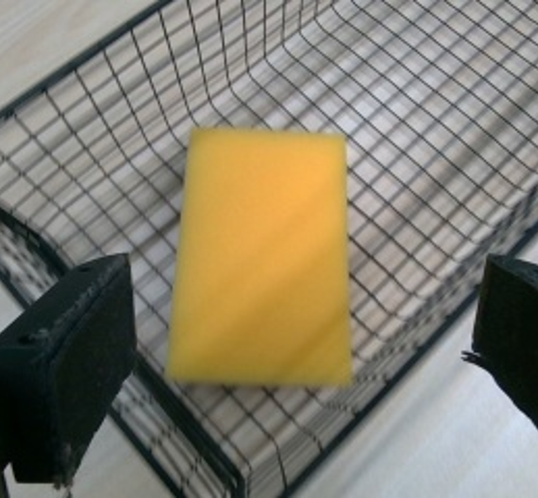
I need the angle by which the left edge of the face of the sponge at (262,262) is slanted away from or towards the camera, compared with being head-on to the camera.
2° towards the camera.
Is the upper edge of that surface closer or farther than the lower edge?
Farther.
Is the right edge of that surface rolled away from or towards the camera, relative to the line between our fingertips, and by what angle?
2° away from the camera.
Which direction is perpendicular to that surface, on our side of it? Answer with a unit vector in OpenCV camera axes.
[0.04, -0.31, -0.95]
